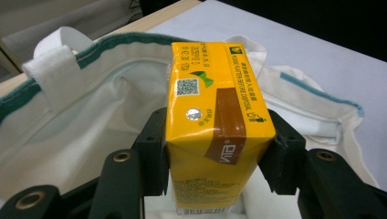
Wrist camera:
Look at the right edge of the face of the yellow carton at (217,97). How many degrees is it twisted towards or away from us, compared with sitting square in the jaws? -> 1° away
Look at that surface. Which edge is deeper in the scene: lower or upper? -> Upper
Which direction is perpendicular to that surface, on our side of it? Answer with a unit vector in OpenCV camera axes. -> x=0.03, y=-0.57, z=-0.82
